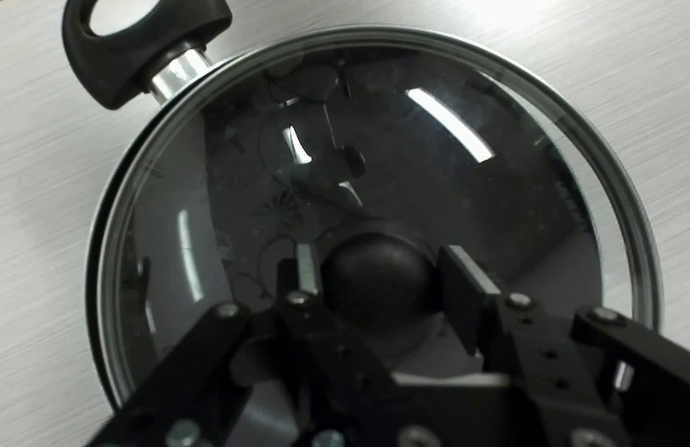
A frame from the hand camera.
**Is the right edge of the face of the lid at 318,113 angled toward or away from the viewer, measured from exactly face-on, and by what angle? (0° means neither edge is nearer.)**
Away from the viewer by 1 degree.

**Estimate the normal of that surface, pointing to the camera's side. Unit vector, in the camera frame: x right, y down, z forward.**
(0.08, -0.04, -1.00)

